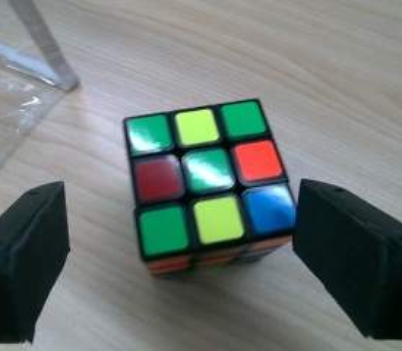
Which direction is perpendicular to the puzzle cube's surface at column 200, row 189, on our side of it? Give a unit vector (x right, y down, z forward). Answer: x=0.14, y=-0.38, z=-0.91
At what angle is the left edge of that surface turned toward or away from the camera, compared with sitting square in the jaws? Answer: 0 degrees
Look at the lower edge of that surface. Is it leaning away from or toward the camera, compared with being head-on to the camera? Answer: toward the camera
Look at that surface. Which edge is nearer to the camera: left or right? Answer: the left edge
